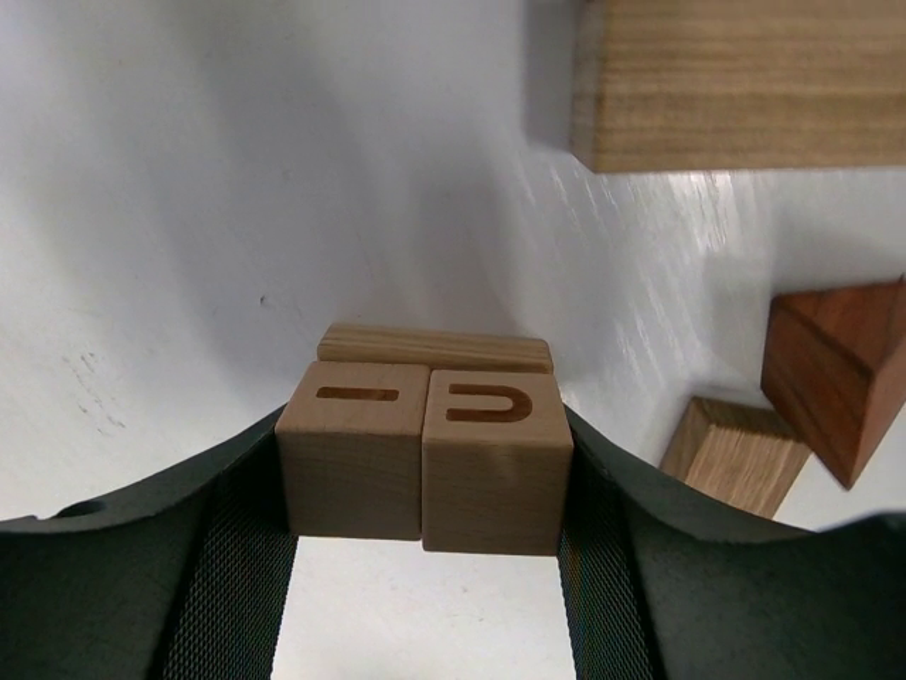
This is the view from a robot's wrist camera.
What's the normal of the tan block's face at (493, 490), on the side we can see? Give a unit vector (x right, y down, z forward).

(-0.05, 0.38, -0.92)

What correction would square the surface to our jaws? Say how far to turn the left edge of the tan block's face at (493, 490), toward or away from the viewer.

turn it 3° toward the viewer

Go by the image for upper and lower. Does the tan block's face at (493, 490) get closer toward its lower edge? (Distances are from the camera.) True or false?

false

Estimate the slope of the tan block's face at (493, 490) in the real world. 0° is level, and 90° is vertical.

3°

